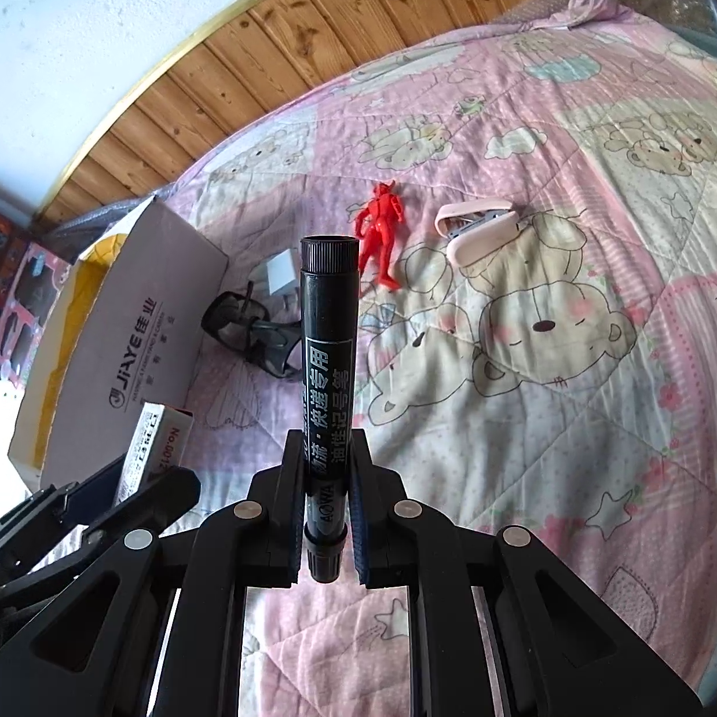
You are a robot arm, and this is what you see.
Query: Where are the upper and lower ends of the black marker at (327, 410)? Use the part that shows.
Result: (326, 235) and (327, 582)
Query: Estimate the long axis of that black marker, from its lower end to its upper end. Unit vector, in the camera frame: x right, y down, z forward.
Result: [0.03, -0.92, -0.40]
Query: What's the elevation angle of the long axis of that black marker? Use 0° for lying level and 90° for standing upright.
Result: 42 degrees
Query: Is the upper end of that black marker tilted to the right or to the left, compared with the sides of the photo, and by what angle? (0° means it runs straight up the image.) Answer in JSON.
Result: {"direction": "none", "degrees": 0}
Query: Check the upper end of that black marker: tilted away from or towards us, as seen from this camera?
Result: towards
